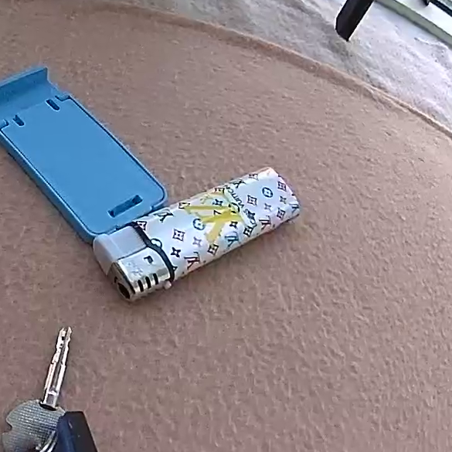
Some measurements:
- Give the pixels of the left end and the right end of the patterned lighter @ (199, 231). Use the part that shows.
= (106, 279) and (291, 184)
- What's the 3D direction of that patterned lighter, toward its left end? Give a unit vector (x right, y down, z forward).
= [-0.70, 0.37, -0.61]
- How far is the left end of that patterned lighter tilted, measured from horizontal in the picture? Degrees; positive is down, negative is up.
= 27
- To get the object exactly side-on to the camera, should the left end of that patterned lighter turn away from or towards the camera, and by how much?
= turn it away from the camera by 36 deg
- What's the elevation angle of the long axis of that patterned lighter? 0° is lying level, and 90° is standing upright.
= 1 deg
